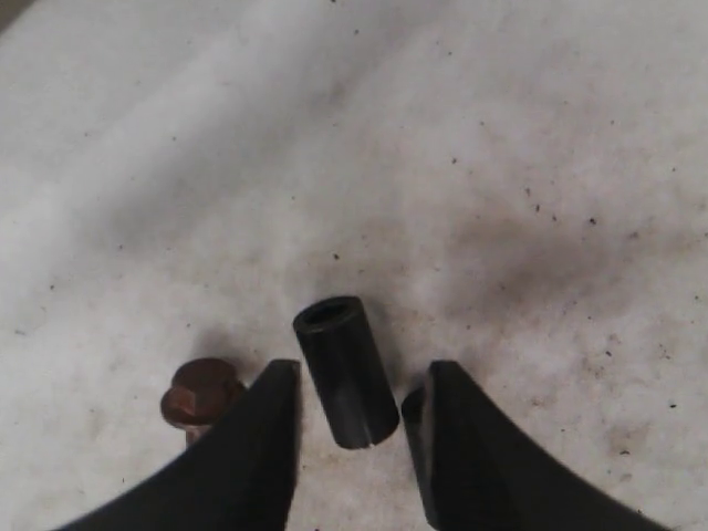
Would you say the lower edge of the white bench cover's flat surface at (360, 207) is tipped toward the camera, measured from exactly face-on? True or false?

False

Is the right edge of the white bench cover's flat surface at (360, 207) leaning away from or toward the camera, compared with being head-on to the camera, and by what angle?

5° away from the camera

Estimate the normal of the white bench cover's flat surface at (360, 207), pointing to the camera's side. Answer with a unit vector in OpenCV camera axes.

[0.07, 0.30, -0.95]

